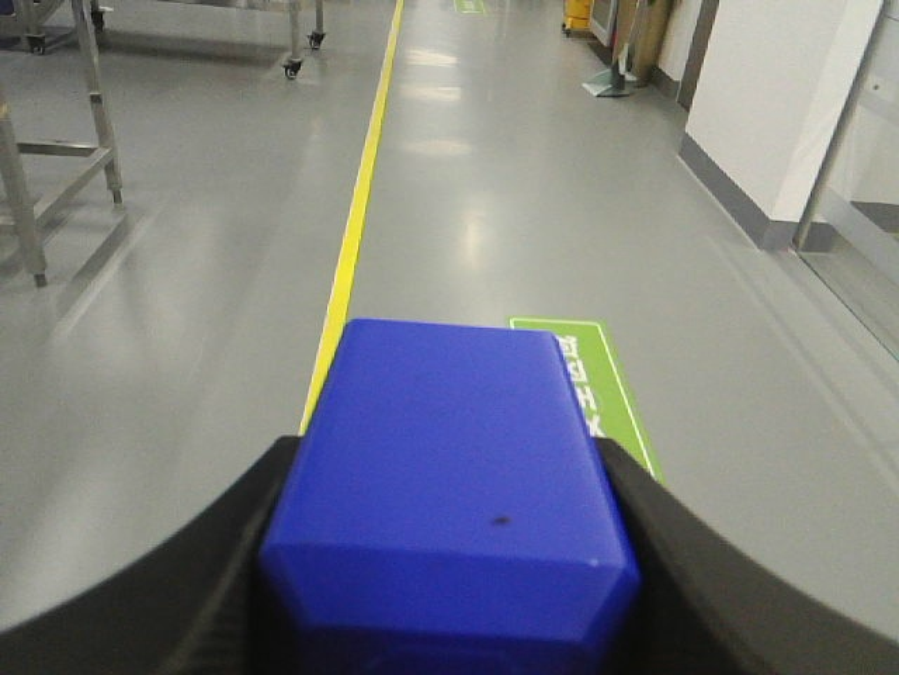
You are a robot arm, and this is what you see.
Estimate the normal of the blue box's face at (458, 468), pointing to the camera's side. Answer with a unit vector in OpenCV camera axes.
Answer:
[0.05, -0.91, -0.42]
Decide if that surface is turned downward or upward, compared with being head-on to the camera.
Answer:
Up.
